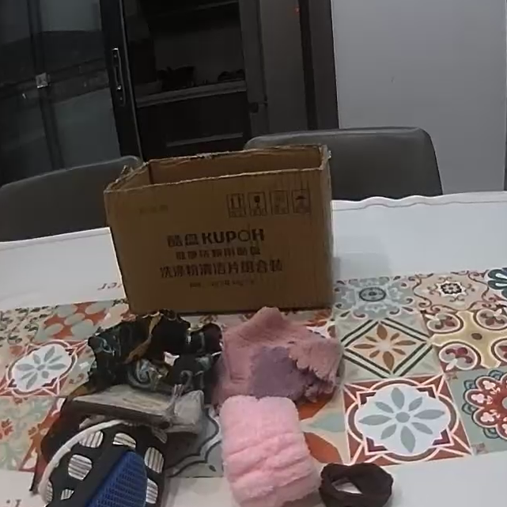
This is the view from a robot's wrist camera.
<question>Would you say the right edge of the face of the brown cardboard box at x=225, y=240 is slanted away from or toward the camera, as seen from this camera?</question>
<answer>Toward</answer>
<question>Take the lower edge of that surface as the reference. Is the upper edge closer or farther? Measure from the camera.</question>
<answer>Closer</answer>
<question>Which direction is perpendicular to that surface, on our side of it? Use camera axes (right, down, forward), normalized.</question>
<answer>(-0.16, 0.40, -0.90)</answer>
